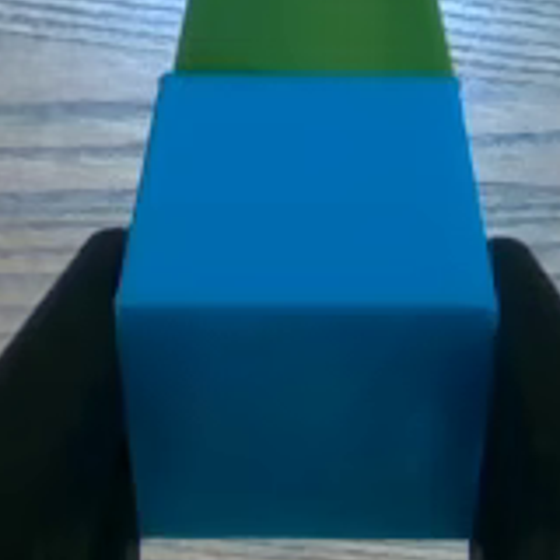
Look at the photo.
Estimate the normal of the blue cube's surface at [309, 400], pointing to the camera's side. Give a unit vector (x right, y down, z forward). [-0.02, 0.51, -0.86]
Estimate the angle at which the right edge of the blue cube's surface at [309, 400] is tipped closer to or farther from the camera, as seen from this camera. 0 deg
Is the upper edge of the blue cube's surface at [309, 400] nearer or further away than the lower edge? Nearer
